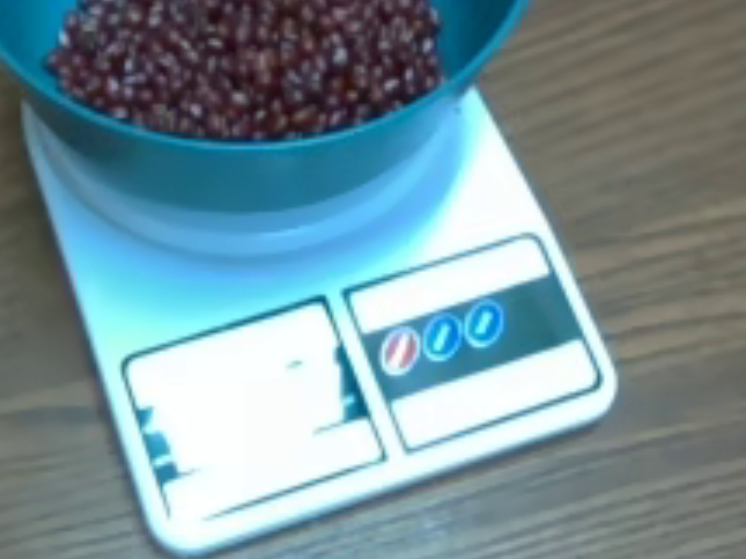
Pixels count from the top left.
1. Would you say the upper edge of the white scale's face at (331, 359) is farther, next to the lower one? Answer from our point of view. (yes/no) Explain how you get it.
Normal (right, down, forward): [0.14, -0.38, -0.91]
Result: yes
